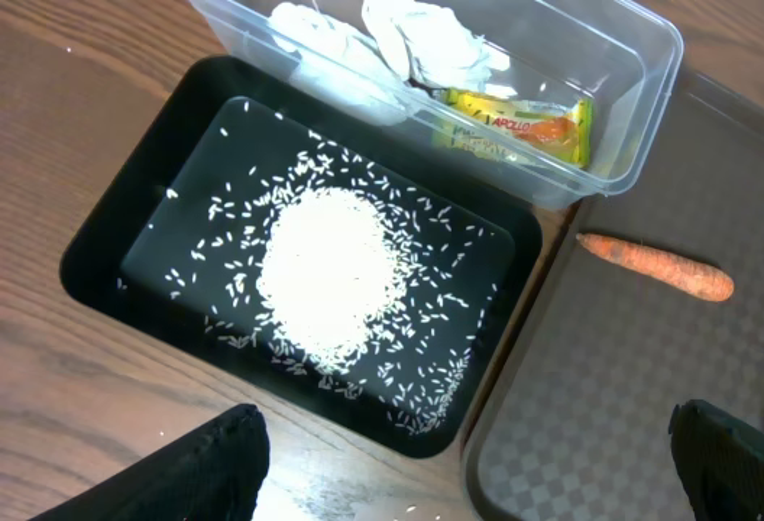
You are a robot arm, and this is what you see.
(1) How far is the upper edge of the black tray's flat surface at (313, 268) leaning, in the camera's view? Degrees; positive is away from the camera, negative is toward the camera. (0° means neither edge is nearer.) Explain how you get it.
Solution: Normal (right, down, forward): [-0.02, -0.14, -0.99]
Result: 7
